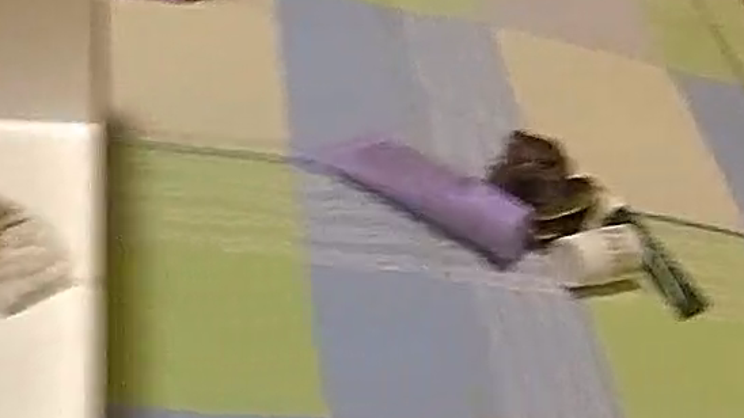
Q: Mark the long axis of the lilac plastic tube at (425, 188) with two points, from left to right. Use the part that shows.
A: (320, 139) and (529, 241)
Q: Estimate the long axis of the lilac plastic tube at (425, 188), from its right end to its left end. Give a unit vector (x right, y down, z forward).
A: x=-0.81, y=-0.39, z=0.44
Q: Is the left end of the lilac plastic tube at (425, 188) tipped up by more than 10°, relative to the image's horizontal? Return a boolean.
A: true
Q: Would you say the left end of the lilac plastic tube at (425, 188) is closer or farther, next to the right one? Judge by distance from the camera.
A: farther
